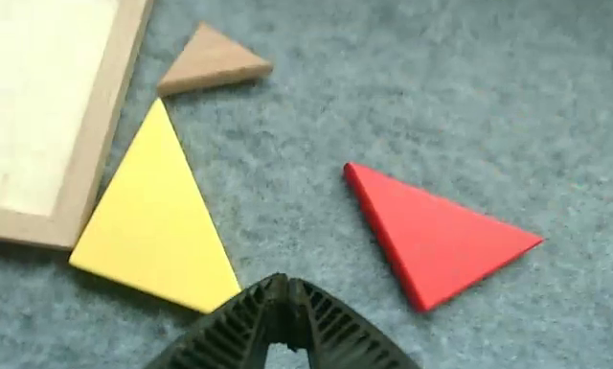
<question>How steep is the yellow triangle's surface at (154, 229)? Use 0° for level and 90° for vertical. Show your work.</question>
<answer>Normal (right, down, forward): [0.20, -0.33, -0.92]
Up: [0.22, -0.31, -0.93]
Result: 1 degree</answer>
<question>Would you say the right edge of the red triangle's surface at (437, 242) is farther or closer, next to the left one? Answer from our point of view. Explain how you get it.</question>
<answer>Normal (right, down, forward): [0.21, -0.32, -0.92]
Result: Farther</answer>
